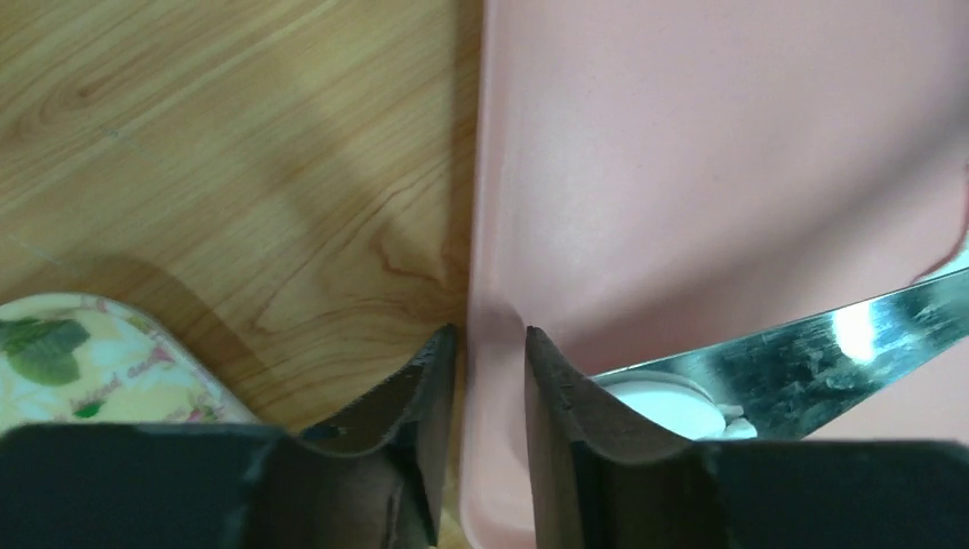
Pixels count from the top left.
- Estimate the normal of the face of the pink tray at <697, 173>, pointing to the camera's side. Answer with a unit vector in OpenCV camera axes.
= x=0.21, y=0.28, z=-0.94
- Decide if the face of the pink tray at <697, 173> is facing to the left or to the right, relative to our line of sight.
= Right
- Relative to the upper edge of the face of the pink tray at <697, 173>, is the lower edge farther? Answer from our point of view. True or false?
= True
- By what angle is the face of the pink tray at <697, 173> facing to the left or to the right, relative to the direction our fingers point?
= Right by 15°
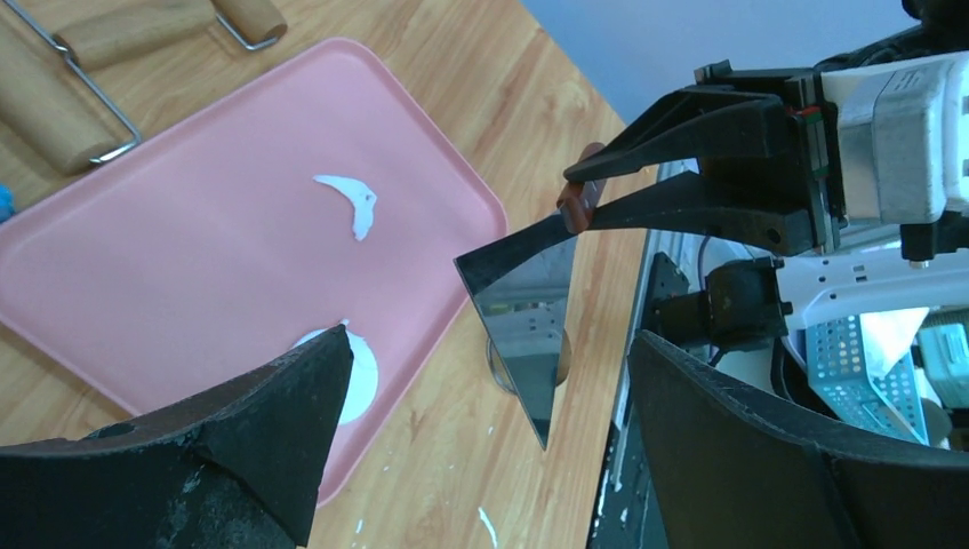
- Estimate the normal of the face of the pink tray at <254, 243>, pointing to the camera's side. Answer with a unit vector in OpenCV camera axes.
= x=0.62, y=-0.27, z=-0.73
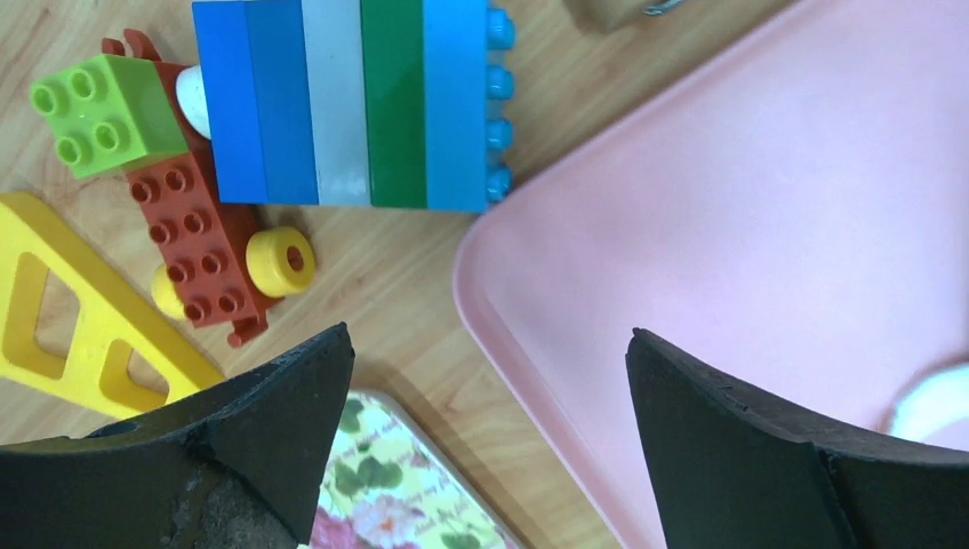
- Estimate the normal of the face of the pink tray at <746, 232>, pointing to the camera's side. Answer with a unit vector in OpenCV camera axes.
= x=-0.21, y=0.28, z=-0.94
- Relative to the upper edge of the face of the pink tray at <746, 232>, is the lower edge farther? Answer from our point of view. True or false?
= True
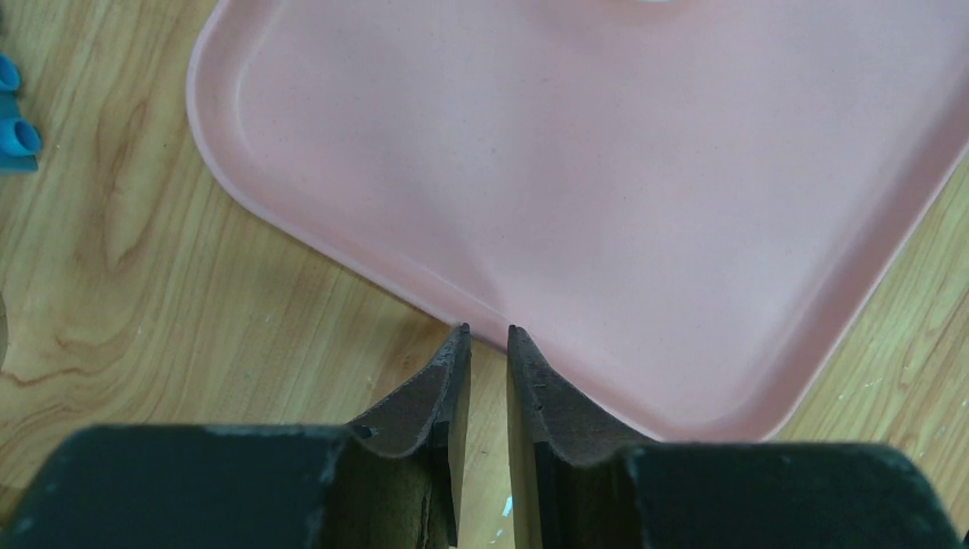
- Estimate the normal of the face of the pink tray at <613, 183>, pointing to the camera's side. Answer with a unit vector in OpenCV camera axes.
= x=0.16, y=0.14, z=-0.98
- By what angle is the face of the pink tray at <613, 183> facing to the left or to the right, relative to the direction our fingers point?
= Right by 13°
